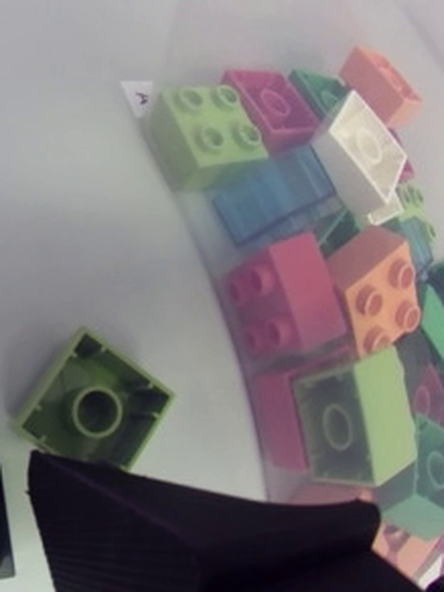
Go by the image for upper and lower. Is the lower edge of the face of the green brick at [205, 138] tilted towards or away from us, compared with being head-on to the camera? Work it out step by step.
Normal (right, down, forward): (-0.82, 0.26, -0.52)
Result: away
